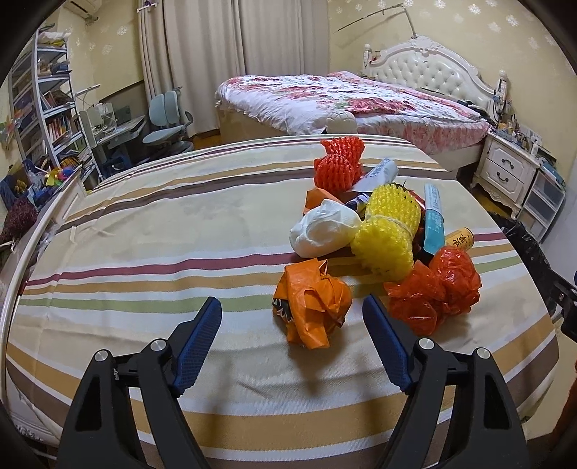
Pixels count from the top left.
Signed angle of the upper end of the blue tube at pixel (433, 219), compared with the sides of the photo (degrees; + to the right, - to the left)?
-3
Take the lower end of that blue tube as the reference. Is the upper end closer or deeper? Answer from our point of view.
Deeper.
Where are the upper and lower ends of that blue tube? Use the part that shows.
(430, 183) and (434, 255)
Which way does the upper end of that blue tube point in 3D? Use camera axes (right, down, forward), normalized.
(0.40, -0.73, 0.55)
